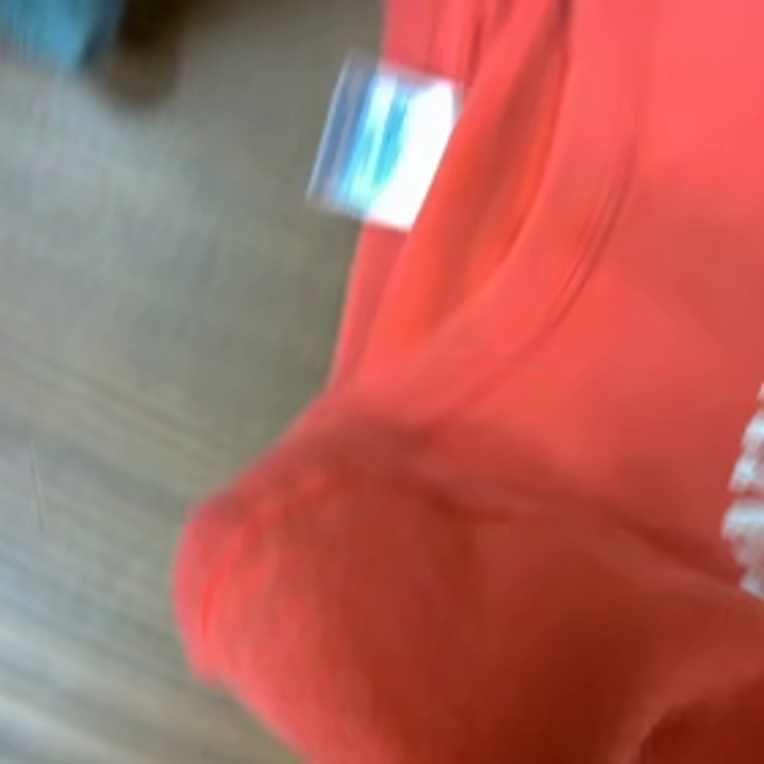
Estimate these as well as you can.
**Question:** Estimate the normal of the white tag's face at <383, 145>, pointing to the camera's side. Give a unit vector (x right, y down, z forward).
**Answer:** x=-0.09, y=0.07, z=-0.99

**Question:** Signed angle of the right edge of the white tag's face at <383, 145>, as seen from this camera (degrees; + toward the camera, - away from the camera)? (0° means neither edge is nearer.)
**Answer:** 5

